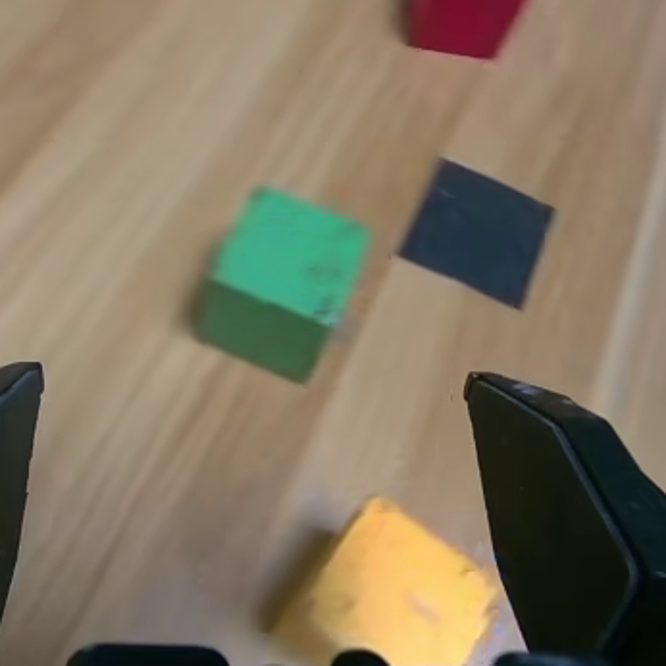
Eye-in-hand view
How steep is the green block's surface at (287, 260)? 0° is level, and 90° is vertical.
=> 2°
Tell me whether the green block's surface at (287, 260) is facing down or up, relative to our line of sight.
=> up
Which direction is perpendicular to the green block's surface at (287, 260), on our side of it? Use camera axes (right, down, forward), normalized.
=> (0.25, -0.47, -0.85)
